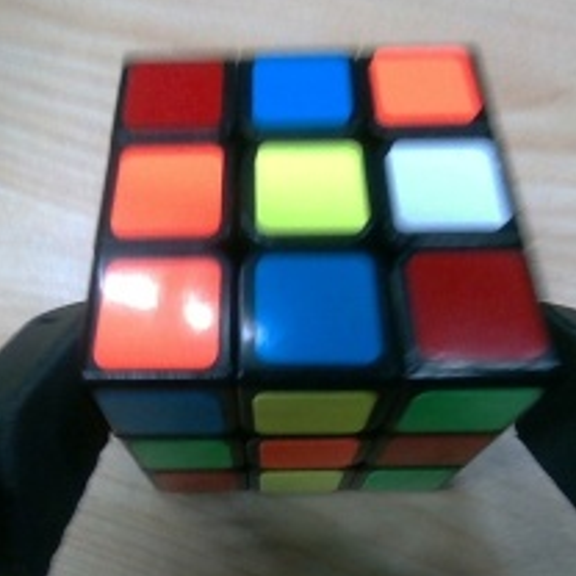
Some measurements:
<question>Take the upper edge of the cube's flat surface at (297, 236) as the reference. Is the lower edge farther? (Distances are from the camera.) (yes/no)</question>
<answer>No.</answer>
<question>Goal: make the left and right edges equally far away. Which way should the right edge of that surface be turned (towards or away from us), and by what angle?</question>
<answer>Turn it towards us by 3 deg.</answer>
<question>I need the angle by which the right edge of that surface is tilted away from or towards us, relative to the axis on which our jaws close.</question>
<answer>Towards us by 2 deg.</answer>
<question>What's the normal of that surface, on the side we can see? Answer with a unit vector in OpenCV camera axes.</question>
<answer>x=0.03, y=-0.47, z=-0.88</answer>
